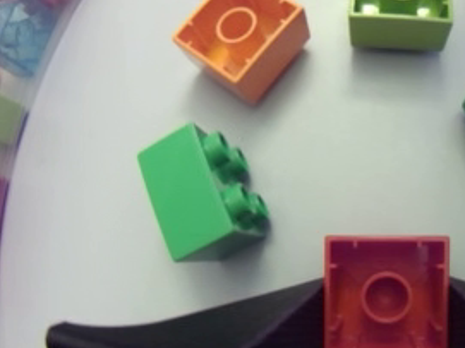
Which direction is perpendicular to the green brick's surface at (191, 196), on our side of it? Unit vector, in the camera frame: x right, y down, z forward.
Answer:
[-0.33, -0.20, -0.92]
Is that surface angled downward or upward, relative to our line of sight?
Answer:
Up.
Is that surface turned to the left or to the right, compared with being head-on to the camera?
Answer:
Left.
